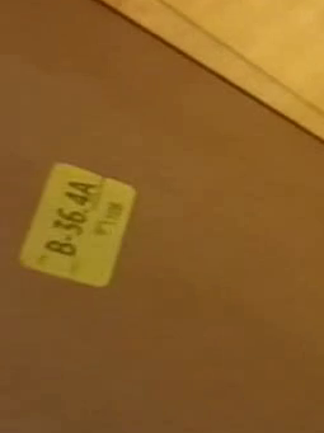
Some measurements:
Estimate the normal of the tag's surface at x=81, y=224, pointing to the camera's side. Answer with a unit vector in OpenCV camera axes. [0.34, -0.55, -0.76]
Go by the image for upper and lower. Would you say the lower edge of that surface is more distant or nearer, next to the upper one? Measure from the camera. Nearer.
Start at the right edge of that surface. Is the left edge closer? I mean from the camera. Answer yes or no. Yes.
